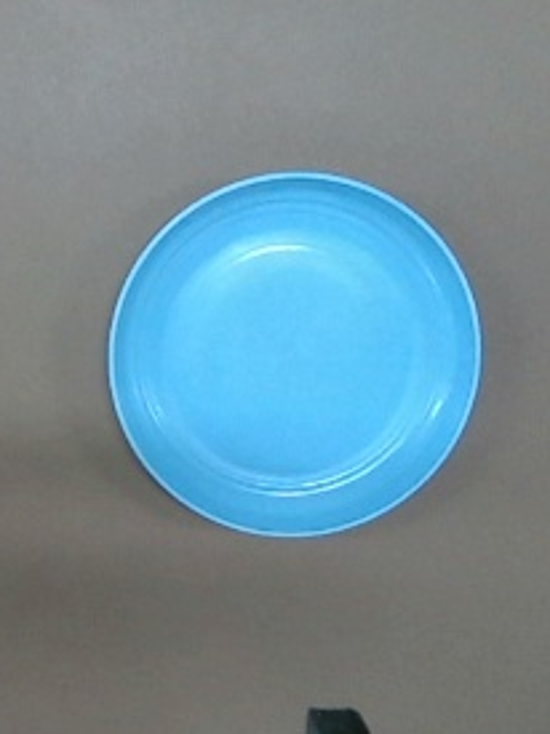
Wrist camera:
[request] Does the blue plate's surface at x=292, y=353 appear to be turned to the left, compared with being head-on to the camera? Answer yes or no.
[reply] no
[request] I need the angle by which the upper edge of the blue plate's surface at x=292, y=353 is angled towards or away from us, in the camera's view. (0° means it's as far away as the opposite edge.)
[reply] 6 degrees towards
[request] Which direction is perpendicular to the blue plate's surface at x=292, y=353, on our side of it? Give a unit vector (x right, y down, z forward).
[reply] (0.16, 0.12, -0.98)
